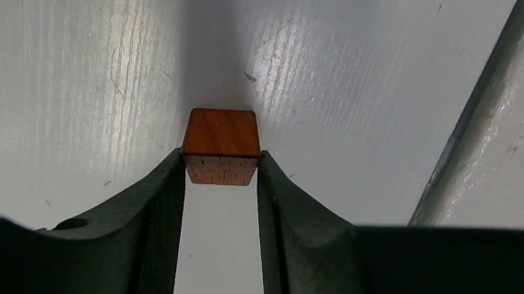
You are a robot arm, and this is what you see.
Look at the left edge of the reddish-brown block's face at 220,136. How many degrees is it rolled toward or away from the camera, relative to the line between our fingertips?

Toward by 3°

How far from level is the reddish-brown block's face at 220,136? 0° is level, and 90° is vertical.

80°

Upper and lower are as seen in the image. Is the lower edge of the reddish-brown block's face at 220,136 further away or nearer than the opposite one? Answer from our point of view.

Nearer

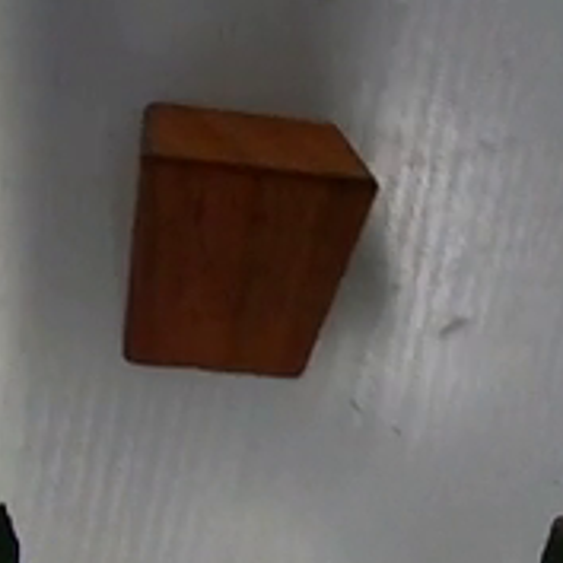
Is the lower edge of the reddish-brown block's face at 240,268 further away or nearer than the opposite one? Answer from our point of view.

Further away

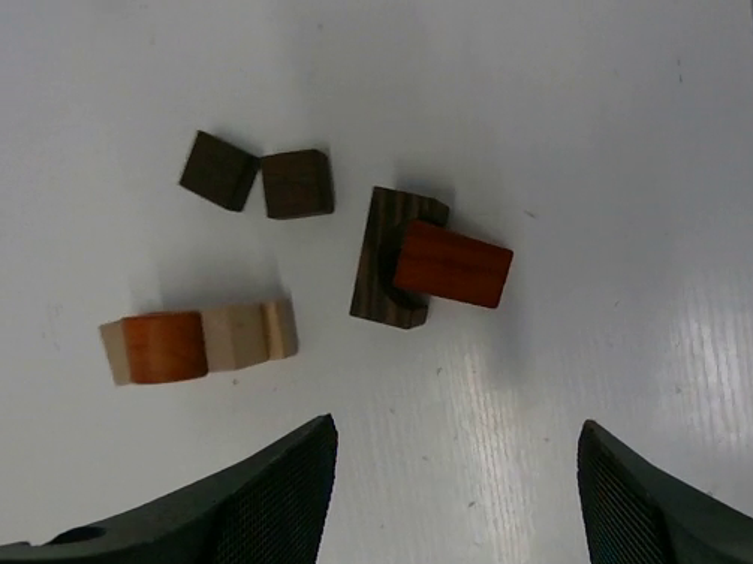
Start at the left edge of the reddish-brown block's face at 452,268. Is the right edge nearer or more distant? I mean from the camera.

More distant

